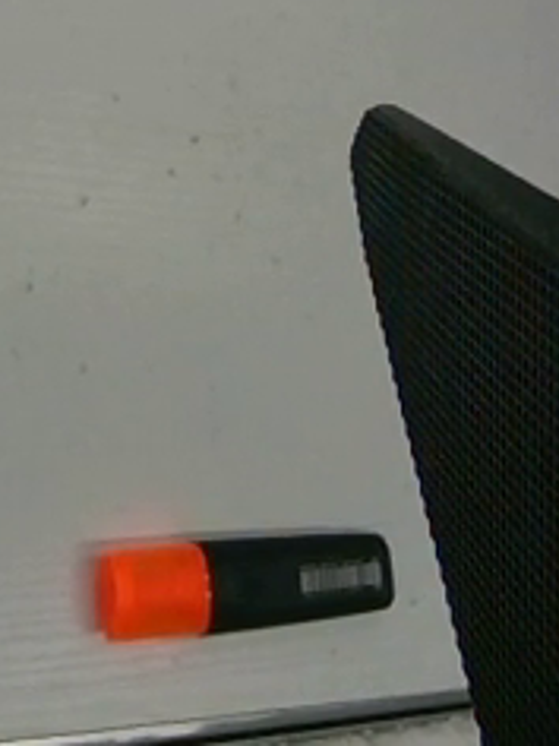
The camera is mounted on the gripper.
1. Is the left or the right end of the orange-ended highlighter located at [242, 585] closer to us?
Left
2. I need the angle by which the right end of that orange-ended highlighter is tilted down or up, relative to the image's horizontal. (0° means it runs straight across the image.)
4° up
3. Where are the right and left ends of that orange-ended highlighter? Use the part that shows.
[391, 573] and [96, 596]
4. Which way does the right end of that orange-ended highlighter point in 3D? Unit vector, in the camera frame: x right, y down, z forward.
[0.84, -0.02, 0.54]
